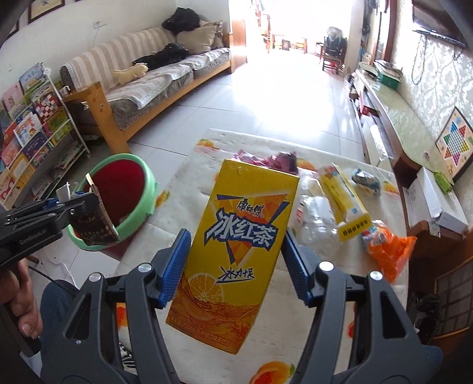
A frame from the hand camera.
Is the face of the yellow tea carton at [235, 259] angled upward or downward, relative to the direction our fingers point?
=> Up
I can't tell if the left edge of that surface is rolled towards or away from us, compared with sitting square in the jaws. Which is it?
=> Away
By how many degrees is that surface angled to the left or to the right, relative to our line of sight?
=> 11° left
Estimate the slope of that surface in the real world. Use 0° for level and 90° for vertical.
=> 18°
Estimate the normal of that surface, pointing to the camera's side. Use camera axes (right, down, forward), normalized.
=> (-0.18, -0.35, -0.92)
